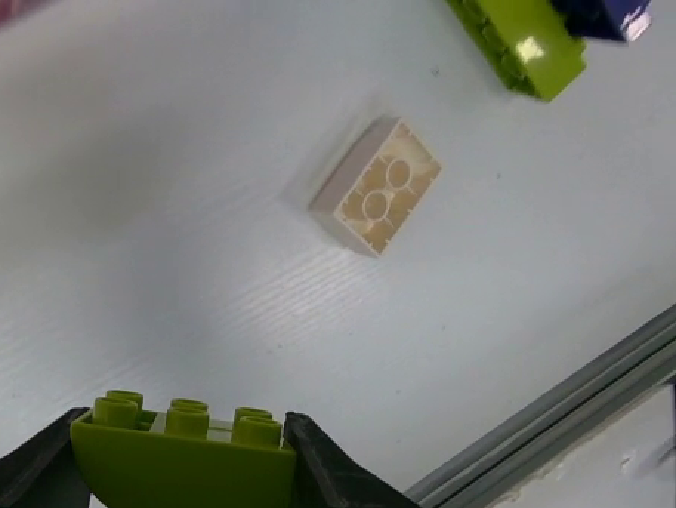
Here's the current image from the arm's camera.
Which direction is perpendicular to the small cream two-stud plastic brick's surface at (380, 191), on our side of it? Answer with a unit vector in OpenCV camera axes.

(0.55, 0.14, -0.82)

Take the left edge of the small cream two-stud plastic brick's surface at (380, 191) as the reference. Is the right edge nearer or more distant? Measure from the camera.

More distant.

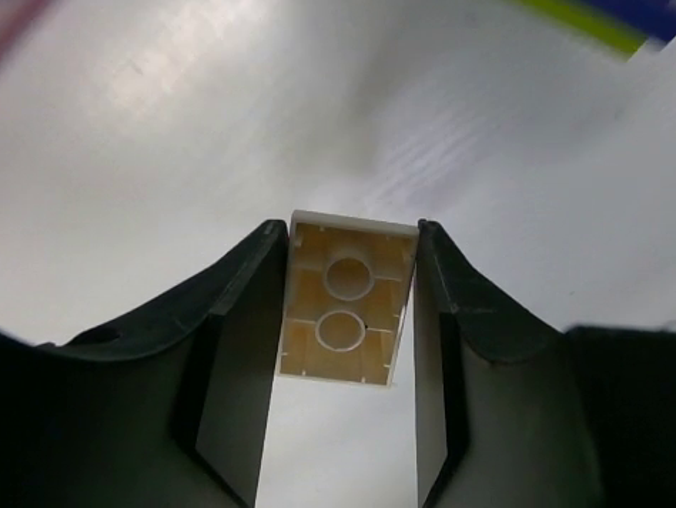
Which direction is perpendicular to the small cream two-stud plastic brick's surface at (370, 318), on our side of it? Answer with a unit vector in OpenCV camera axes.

(-0.04, 0.34, -0.94)

